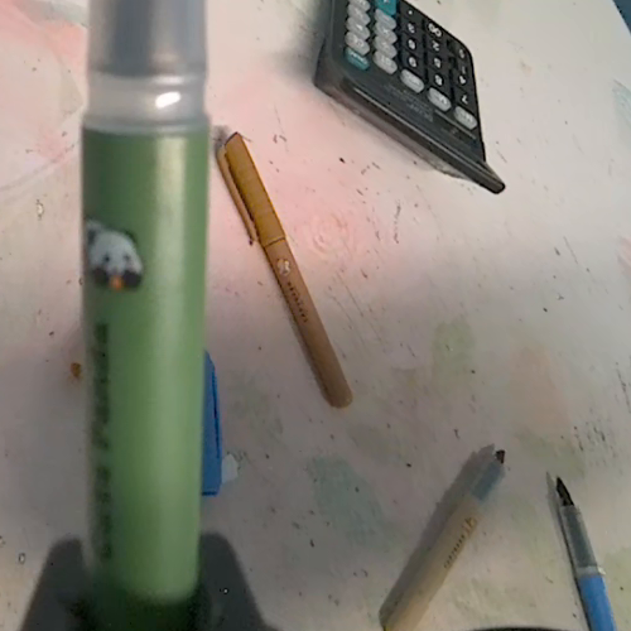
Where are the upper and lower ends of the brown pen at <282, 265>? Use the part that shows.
<223, 136> and <345, 406>
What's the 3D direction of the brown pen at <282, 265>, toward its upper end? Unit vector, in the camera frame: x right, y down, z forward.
x=-0.43, y=-0.90, z=-0.01
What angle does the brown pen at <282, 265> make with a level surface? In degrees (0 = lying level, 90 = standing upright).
1 deg.
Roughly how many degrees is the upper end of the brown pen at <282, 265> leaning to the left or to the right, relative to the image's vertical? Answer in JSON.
{"direction": "left", "degrees": 24}
